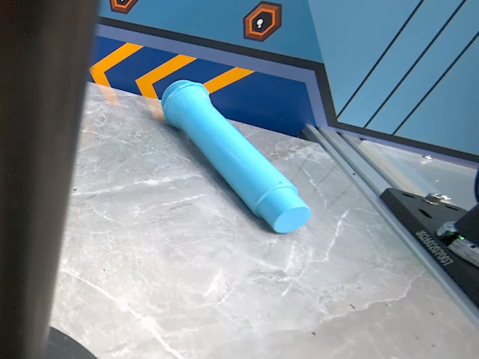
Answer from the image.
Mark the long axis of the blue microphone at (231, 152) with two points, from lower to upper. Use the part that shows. (298, 229) and (171, 83)
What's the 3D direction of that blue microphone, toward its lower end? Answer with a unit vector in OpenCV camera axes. x=0.43, y=0.58, z=-0.69
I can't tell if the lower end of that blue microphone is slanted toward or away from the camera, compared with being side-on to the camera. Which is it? toward
